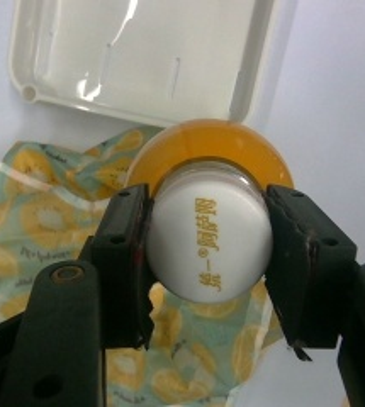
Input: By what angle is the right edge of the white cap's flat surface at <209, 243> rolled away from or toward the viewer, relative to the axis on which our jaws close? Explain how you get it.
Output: Normal (right, down, forward): (-0.05, 0.19, -0.98)
Line between the fingertips: (1.00, 0.00, 0.03)
Result: toward by 4°
